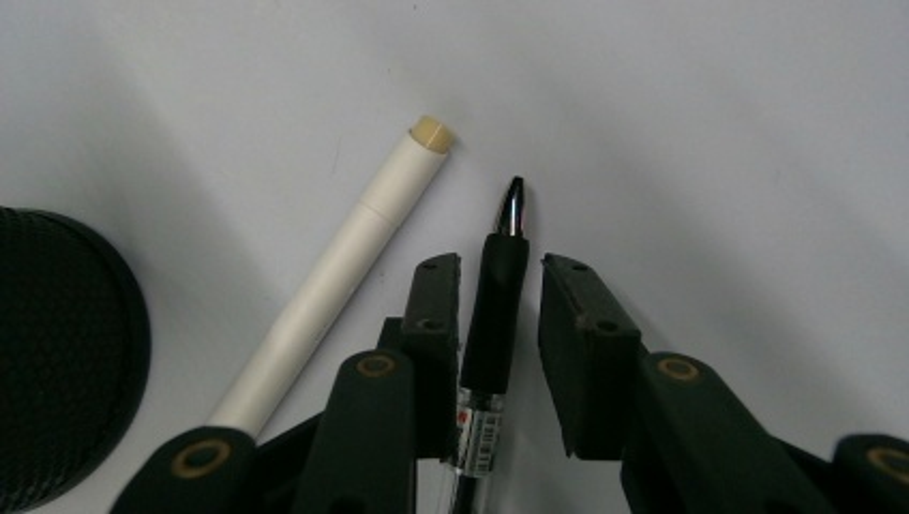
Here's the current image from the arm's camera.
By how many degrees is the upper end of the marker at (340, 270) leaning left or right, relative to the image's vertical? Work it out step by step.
Ends: upper (441, 124); lower (226, 434)
Result: Right by 35 degrees
